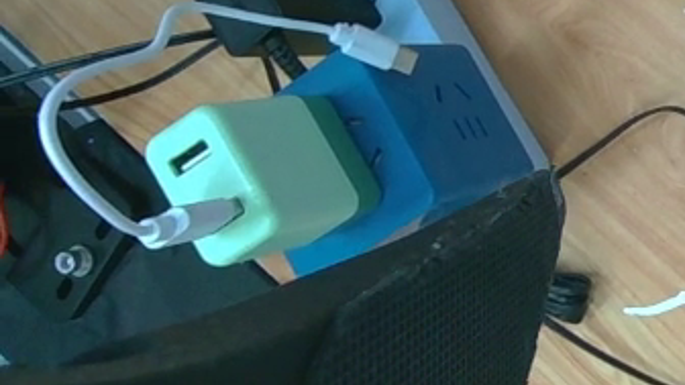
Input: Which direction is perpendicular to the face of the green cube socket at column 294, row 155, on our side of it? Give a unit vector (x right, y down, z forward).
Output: [0.61, -0.50, -0.61]
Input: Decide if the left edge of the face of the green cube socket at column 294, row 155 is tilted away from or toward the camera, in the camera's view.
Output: toward
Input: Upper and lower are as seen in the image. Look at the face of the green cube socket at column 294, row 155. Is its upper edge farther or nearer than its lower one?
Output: farther
